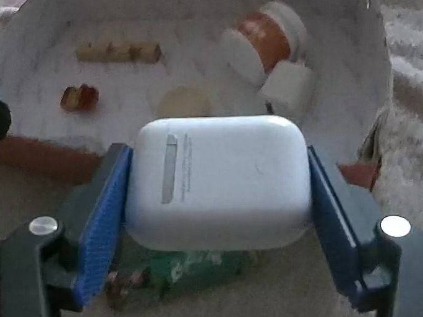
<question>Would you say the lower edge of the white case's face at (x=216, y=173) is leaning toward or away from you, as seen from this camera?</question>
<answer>toward me</answer>
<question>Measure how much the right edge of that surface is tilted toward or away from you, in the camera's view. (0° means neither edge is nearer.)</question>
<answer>3° toward me</answer>
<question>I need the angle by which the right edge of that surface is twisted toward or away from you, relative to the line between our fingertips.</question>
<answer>4° toward me</answer>
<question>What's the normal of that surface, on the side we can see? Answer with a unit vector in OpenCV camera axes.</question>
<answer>(-0.06, -0.42, -0.91)</answer>
